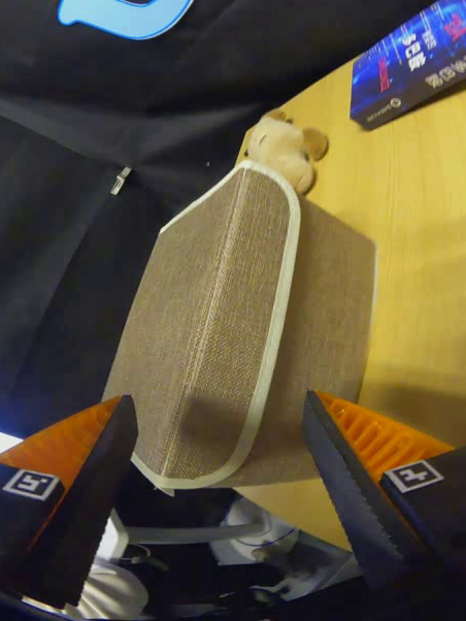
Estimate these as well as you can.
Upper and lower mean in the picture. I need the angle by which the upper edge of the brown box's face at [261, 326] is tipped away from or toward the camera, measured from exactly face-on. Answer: 2 deg away
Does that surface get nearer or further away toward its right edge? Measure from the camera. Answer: Further away
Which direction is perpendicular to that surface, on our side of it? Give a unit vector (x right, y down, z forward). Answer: (0.57, -0.06, -0.82)
